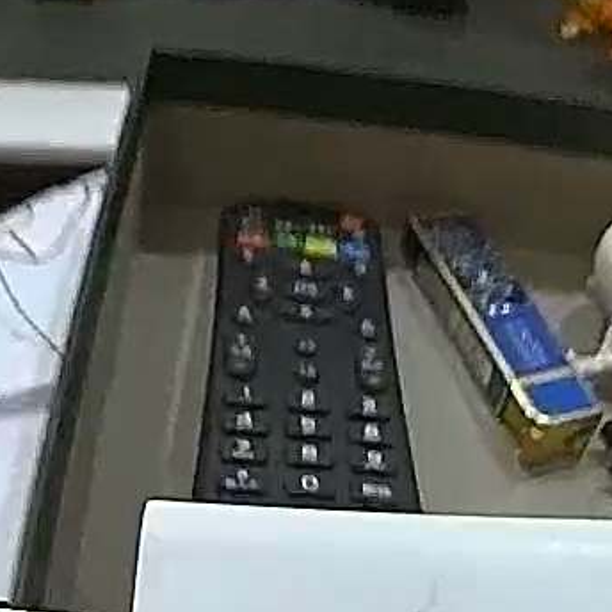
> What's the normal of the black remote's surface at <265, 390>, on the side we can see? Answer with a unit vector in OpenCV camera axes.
[0.10, -0.85, -0.52]
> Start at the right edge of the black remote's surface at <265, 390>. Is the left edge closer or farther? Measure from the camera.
closer
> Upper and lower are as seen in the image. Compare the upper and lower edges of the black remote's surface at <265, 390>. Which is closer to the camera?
the lower edge
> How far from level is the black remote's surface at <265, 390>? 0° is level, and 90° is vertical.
16 degrees
